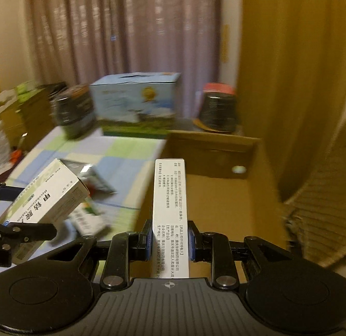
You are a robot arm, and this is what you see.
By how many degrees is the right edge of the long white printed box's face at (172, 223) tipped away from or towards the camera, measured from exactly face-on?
Away by 1 degree
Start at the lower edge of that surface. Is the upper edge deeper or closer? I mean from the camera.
Deeper
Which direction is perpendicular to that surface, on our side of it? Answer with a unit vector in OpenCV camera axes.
(0.02, -0.58, -0.81)
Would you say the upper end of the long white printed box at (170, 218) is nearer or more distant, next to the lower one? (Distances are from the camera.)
More distant
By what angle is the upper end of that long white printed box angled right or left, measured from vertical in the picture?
0 degrees
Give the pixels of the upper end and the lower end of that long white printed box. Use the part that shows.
(170, 158) and (170, 278)
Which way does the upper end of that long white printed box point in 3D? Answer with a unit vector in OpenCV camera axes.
(-0.01, -0.81, 0.58)
